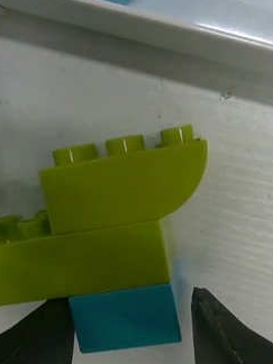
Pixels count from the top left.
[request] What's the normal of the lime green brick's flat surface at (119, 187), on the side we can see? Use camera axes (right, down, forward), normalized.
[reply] (-0.12, 0.12, -0.99)
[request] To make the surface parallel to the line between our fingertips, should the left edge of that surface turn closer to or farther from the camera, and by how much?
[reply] Turn it 5 degrees closer to the camera
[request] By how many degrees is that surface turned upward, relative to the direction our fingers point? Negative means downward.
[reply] 35
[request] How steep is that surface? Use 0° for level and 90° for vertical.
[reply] 0 degrees
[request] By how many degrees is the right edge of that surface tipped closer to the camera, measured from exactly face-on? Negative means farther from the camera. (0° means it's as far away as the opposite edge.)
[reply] 9
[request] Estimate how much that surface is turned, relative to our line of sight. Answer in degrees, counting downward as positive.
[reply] 8
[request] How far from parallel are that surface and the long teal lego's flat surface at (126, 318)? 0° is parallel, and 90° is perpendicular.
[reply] 6 degrees
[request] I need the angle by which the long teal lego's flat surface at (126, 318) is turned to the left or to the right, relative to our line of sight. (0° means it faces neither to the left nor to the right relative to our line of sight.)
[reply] 5 degrees to the left
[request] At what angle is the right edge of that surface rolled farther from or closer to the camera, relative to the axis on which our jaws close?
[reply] 2 degrees closer to the camera
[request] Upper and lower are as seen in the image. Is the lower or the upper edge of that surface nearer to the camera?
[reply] The upper edge
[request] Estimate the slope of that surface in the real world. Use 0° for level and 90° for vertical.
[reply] 6 degrees
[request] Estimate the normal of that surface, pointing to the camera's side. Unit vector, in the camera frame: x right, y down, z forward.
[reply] (-0.06, 0.22, -0.97)
